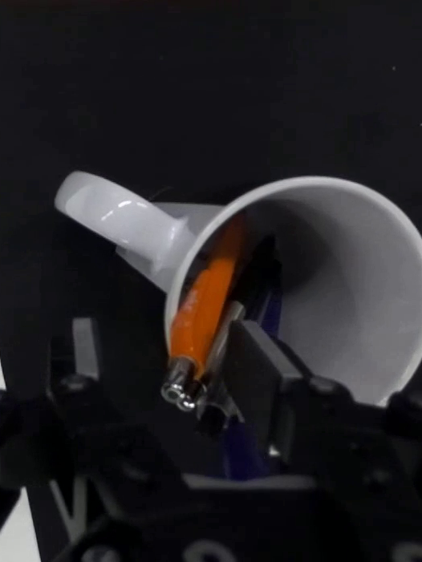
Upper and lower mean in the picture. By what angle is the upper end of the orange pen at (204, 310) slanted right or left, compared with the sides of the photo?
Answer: 20 deg right.
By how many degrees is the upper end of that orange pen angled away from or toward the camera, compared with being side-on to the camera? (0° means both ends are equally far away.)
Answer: 58 deg away from the camera.
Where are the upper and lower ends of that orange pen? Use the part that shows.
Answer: (239, 213) and (170, 404)
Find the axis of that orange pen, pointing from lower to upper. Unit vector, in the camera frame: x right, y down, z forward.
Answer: x=0.17, y=-0.49, z=0.86
